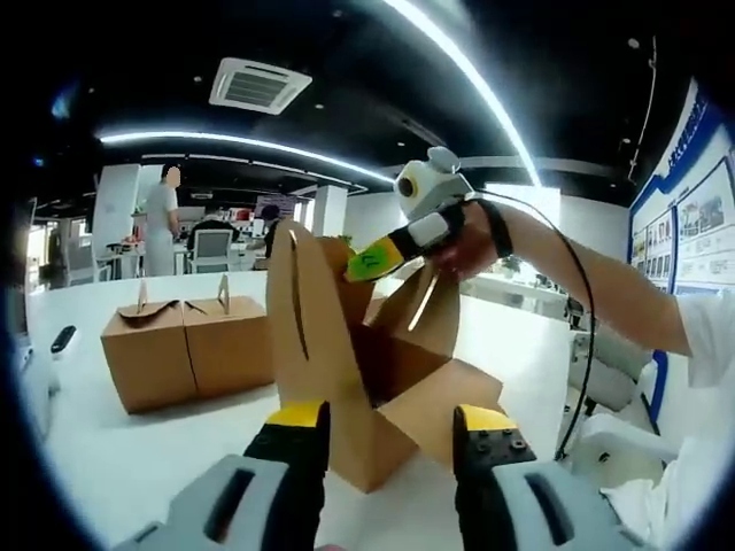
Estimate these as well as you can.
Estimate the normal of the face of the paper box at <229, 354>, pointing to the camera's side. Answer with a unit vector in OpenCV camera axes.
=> x=0.68, y=0.15, z=-0.71
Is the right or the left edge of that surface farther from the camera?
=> Right
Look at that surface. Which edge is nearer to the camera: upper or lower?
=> Upper
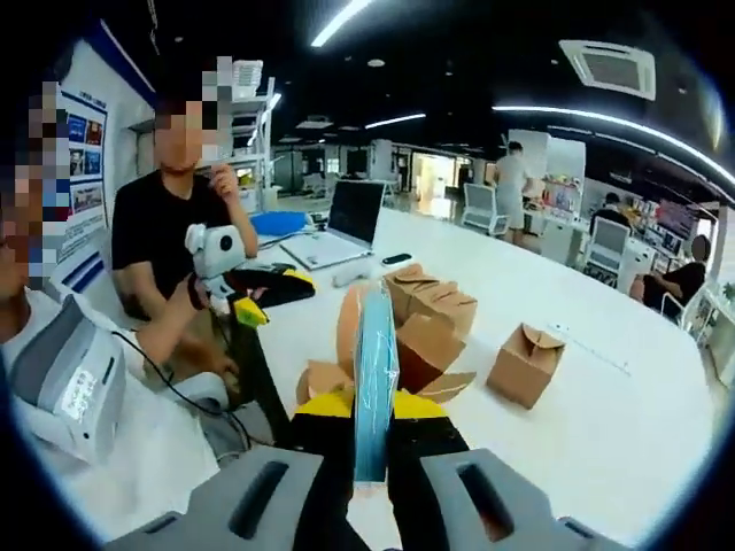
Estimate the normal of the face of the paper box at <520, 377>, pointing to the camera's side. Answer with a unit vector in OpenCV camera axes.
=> x=-0.79, y=0.26, z=-0.55
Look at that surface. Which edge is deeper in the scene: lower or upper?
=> Lower
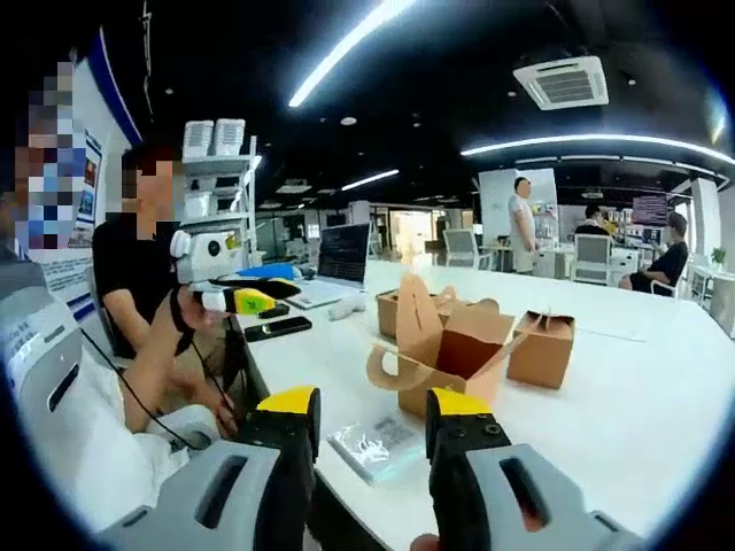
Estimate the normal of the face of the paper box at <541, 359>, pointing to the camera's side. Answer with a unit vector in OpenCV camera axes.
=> x=-0.74, y=0.16, z=-0.65
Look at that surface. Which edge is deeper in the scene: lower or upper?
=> Lower
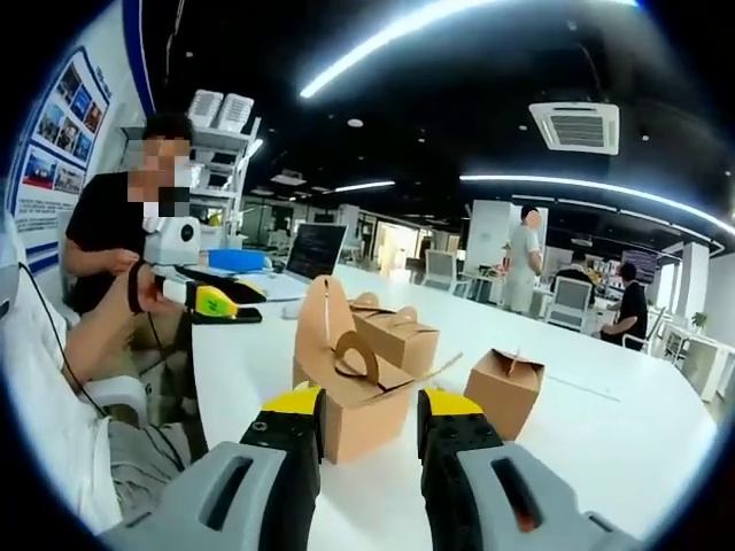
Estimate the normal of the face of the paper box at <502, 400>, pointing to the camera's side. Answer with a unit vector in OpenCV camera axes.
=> x=-0.69, y=0.00, z=-0.73
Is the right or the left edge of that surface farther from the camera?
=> Left
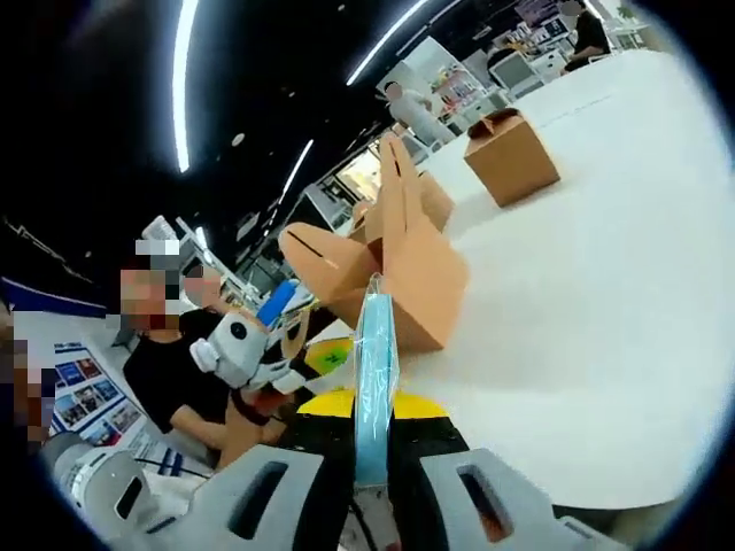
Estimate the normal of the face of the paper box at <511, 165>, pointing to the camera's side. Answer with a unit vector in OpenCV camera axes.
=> x=-0.43, y=0.71, z=-0.55
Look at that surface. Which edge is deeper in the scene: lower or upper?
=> Lower
